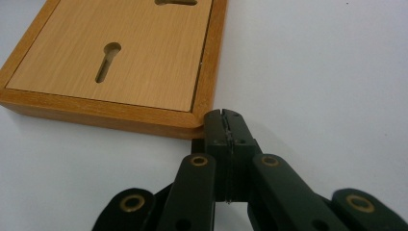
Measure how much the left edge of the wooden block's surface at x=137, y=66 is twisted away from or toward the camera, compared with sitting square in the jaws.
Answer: 2 deg away
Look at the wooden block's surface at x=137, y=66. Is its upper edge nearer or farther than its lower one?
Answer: Farther
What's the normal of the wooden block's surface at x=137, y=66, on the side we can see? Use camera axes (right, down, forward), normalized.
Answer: (-0.02, -0.39, -0.92)
